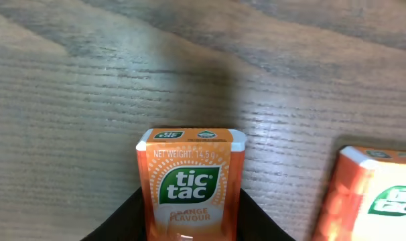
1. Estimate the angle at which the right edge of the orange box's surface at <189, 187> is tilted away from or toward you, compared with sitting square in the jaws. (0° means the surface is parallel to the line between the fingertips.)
5° away from me
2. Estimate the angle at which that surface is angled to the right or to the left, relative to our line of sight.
2° to the right
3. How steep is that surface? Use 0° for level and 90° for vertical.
6°
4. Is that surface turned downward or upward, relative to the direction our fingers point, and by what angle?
18° upward
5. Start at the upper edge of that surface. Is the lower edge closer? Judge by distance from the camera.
no
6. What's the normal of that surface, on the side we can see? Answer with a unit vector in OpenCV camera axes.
(0.10, 0.15, -0.98)
